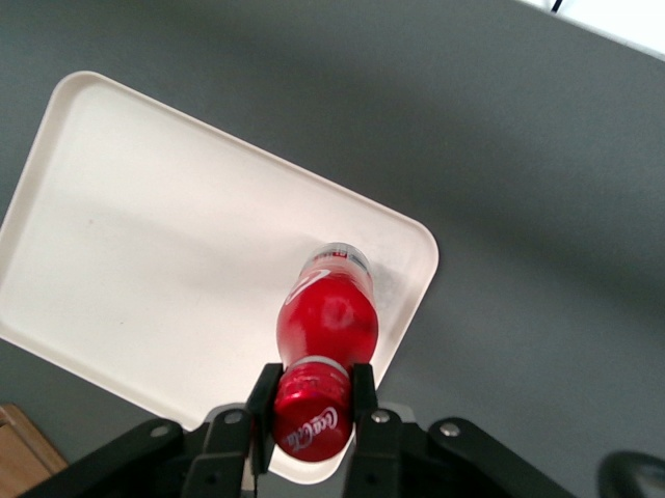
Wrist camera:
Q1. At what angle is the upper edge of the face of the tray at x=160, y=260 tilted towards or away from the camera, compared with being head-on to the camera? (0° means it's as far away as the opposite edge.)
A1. Towards by 5°.

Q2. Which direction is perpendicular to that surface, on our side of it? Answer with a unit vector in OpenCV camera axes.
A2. (-0.06, 0.05, -1.00)

